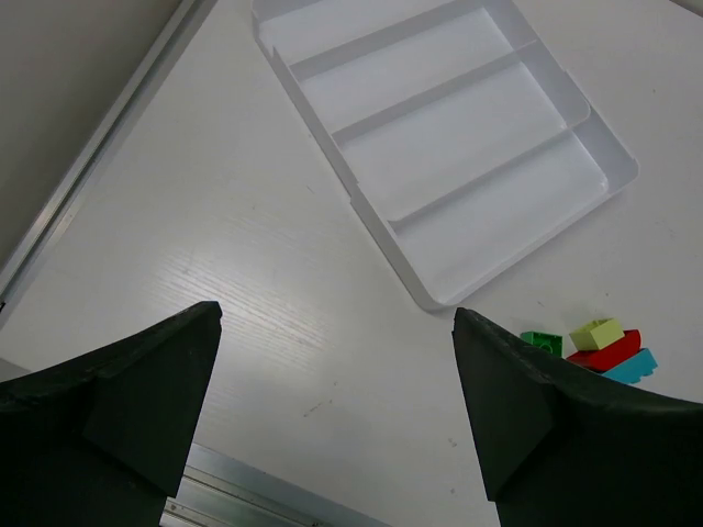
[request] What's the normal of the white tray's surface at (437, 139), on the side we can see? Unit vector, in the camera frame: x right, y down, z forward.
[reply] [0.16, -0.22, -0.96]
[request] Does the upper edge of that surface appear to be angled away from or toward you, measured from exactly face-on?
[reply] Away
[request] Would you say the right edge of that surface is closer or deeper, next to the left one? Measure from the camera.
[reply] Deeper
